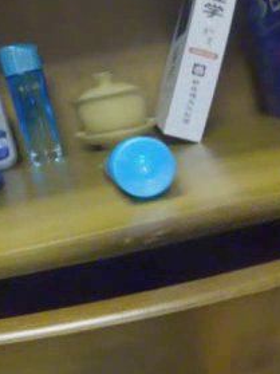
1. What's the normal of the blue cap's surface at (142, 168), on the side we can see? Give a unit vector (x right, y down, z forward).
(-0.03, 0.05, -1.00)
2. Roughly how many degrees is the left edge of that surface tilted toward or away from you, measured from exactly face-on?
1 degree away from me
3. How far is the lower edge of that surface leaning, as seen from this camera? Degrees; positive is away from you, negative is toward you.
0
